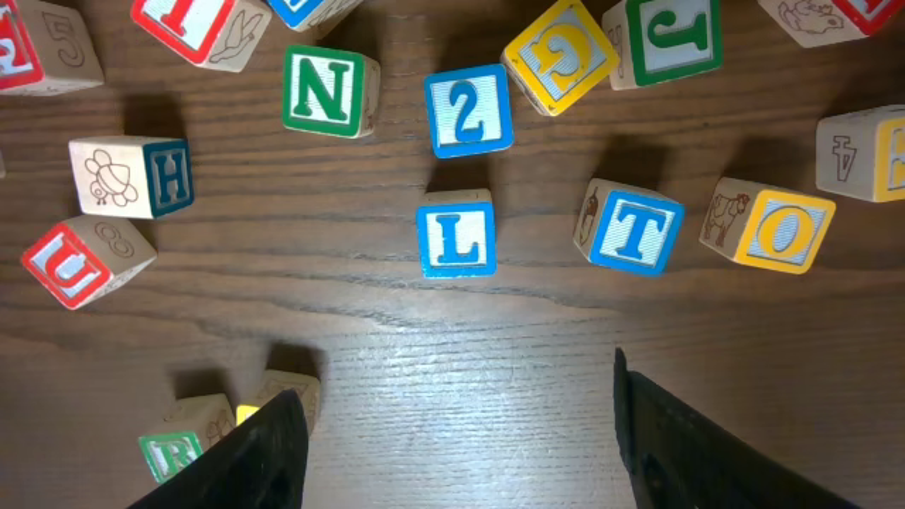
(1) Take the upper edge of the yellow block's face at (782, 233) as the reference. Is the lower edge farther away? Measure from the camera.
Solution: yes
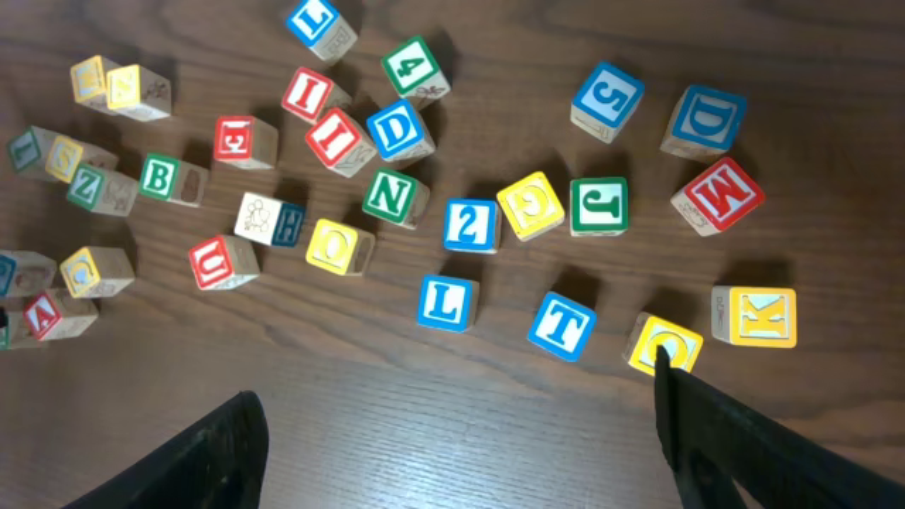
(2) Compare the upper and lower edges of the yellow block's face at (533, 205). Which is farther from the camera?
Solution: upper
